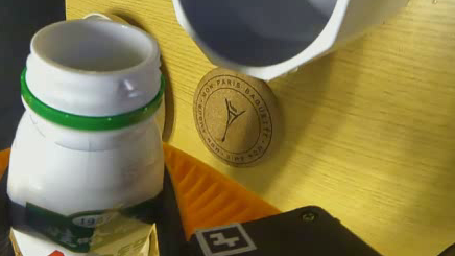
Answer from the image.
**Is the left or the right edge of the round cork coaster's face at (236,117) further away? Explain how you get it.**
Normal (right, down, forward): (-0.68, 0.34, -0.65)
Result: The left edge

